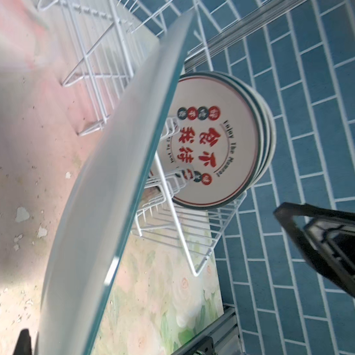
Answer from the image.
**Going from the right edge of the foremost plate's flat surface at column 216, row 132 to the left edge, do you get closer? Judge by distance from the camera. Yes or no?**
no

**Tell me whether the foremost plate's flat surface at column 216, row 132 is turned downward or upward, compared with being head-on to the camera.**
downward

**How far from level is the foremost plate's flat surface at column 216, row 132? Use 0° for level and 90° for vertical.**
68 degrees

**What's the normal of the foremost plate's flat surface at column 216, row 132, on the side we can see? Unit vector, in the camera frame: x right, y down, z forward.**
[-0.65, 0.22, -0.73]

